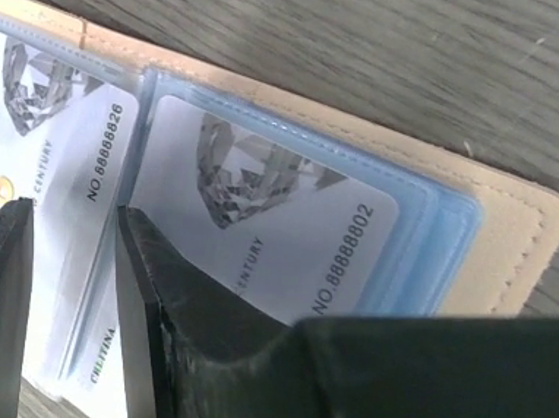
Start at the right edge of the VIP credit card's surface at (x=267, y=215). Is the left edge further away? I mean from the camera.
Yes
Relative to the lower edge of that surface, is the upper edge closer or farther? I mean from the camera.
Closer
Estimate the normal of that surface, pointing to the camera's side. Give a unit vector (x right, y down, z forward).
[-0.29, 0.18, -0.94]
